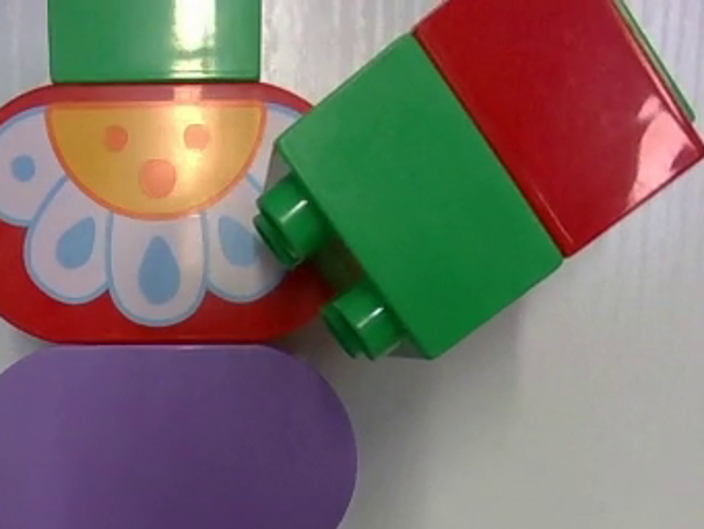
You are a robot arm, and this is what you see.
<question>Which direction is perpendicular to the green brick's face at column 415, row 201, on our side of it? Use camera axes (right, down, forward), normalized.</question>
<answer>(0.08, -0.03, -1.00)</answer>
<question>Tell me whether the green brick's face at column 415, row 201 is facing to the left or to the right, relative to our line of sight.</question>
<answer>right</answer>
